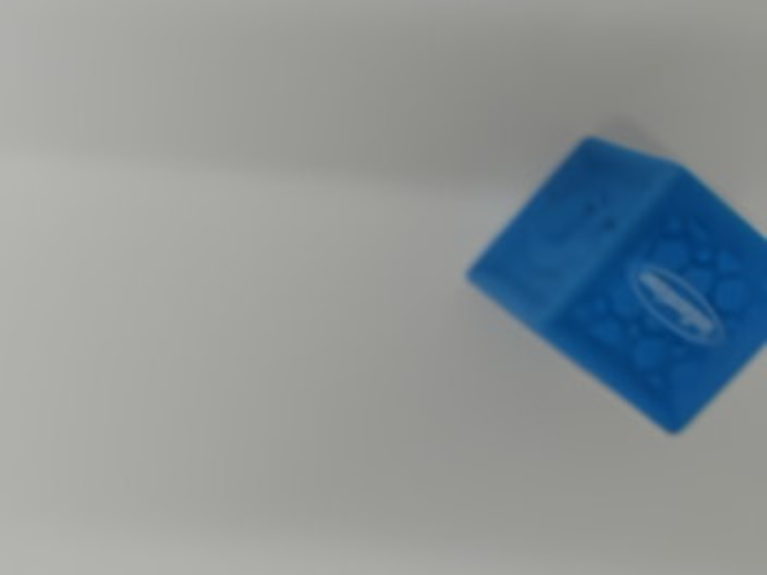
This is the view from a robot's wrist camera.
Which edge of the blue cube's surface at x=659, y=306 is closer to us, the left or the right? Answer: the left edge
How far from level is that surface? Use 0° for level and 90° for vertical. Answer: 3°
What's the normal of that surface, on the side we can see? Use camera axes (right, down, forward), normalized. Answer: (0.32, 0.24, -0.92)
